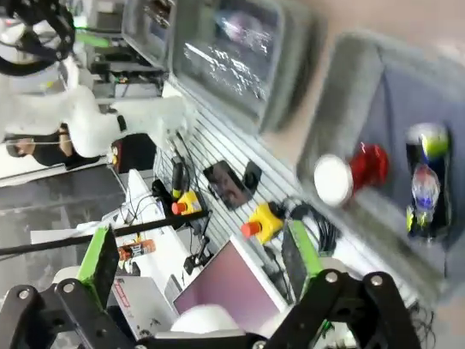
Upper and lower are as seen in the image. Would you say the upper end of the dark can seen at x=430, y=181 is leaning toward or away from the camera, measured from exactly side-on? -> toward
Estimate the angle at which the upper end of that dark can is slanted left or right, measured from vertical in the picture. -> left by 2 degrees
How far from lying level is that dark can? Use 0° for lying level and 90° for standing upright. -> 2 degrees
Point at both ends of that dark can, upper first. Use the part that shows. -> x=425, y=123 and x=429, y=240
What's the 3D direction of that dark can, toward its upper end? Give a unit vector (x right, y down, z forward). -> (-0.12, -0.99, -0.11)
